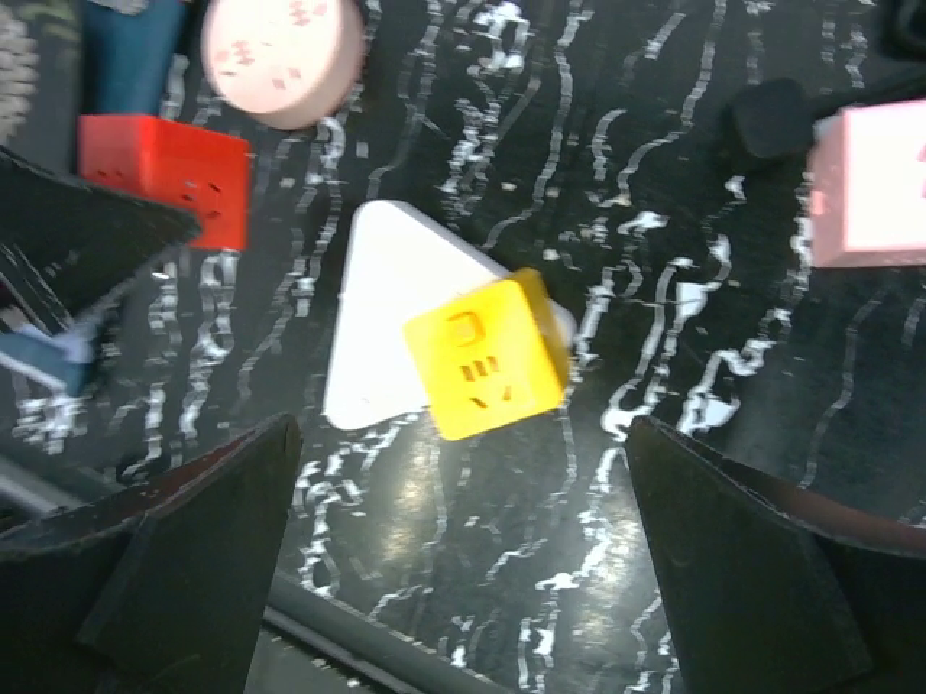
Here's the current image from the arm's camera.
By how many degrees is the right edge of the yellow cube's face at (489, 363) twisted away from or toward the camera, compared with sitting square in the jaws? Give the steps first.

Normal (right, down, forward): x=-0.25, y=0.21, z=-0.95
Line between the fingertips: x=1.00, y=-0.01, z=-0.01
Result: 14° toward the camera

